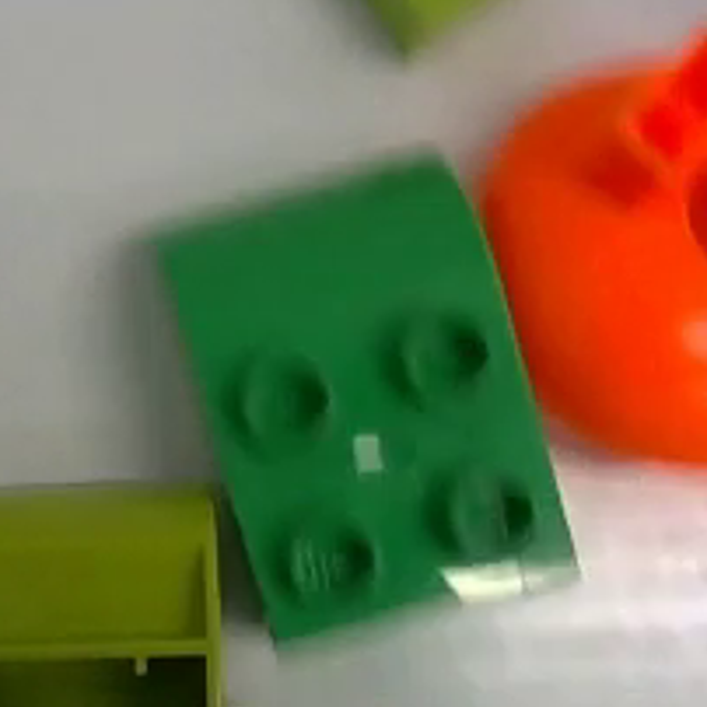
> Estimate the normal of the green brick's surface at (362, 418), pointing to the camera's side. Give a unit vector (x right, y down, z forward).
x=0.13, y=-0.19, z=-0.97
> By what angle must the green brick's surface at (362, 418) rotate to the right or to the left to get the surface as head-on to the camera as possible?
turn it 8 deg to the left
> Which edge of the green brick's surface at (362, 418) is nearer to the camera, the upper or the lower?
the lower edge
